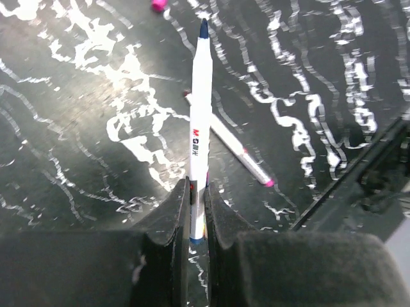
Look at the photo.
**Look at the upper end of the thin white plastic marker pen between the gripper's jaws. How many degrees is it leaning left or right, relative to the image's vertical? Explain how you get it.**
Ends: upper (204, 19); lower (196, 243)
Result: right by 2°

